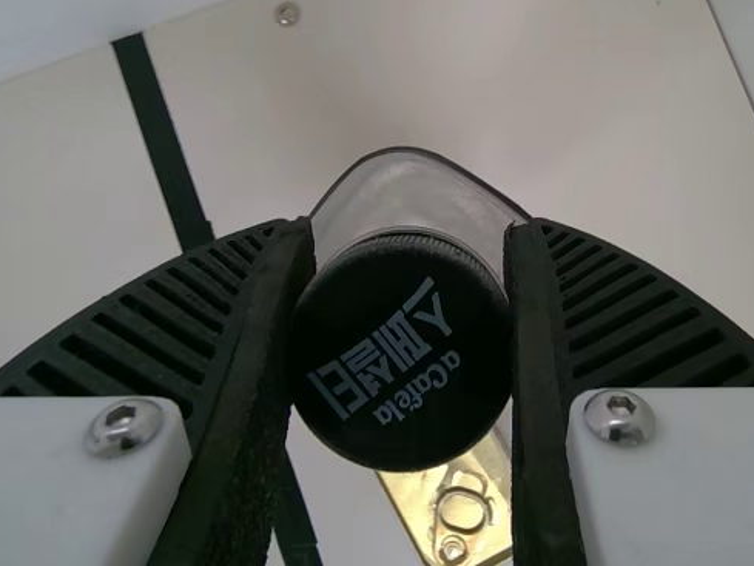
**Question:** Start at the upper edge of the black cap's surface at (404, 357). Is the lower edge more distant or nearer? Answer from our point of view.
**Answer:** more distant

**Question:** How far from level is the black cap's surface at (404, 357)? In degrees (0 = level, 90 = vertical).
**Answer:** 12°

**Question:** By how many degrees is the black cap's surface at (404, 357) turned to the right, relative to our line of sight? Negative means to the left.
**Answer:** -4

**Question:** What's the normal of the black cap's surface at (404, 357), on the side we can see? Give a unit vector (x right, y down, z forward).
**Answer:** [-0.12, 0.26, -0.96]

